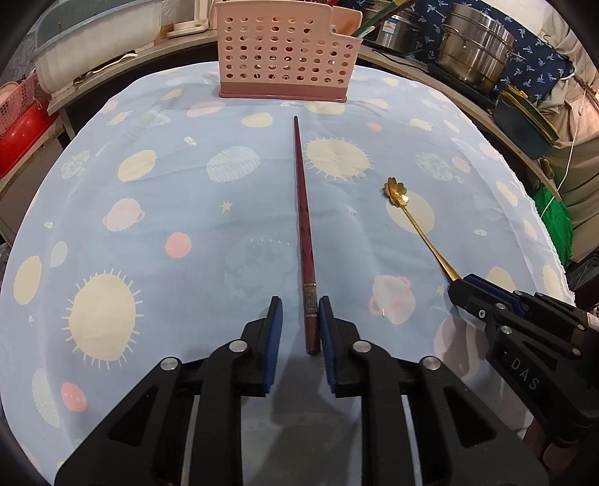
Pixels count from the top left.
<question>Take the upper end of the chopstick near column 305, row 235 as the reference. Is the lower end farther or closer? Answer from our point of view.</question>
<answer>Closer.</answer>
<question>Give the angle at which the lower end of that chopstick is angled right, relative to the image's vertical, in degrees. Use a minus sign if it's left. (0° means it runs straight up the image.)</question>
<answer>5</answer>
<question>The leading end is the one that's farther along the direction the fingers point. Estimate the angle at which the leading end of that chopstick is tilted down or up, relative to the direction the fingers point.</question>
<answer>Up by 43°.</answer>
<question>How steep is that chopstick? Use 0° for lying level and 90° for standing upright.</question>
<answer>0°.</answer>
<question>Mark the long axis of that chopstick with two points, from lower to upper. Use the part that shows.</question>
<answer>column 314, row 354 and column 295, row 116</answer>
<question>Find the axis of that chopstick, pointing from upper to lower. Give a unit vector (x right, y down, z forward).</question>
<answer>(0.05, 0.85, -0.52)</answer>
